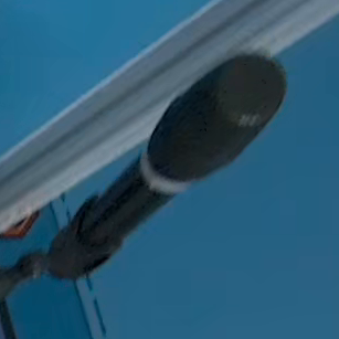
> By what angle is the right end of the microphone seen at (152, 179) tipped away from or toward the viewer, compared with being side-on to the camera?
57° toward the viewer.
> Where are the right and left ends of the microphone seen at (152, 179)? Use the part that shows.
(278, 63) and (48, 274)
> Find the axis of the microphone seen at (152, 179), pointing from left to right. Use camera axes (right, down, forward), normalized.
[0.43, -0.38, -0.82]
